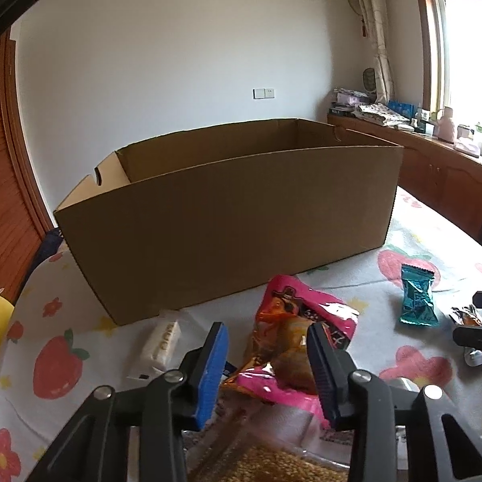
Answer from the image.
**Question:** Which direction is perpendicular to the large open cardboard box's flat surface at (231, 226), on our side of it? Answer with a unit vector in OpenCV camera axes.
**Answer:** (0.29, 0.53, -0.79)

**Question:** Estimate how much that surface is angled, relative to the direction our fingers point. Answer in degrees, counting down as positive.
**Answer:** 25

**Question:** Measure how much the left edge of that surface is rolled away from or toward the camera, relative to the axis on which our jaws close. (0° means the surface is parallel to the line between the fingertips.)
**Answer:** 22 degrees toward the camera

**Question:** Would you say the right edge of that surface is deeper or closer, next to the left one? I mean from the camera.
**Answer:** deeper

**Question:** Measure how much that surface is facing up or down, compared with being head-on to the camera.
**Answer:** 30 degrees down

